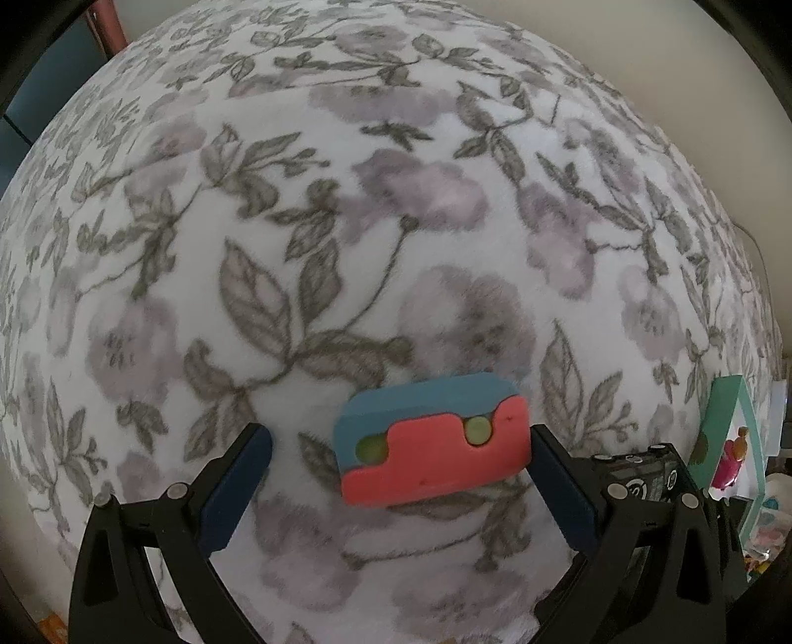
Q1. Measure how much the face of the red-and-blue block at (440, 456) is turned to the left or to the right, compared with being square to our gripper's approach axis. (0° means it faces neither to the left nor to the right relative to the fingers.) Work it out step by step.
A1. Normal (right, down, forward): x=0.13, y=-0.16, z=-0.98
Fingers: x=-0.01, y=-0.21, z=0.98
Result: 7 deg to the right.

